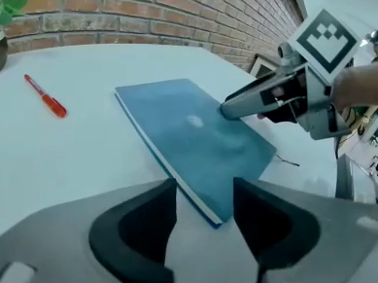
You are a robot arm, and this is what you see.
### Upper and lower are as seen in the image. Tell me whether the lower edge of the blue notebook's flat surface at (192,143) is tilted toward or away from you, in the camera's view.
Toward

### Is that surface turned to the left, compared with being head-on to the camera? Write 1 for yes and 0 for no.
0

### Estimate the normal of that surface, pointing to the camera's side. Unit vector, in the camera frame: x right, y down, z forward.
[0.22, -0.63, -0.74]

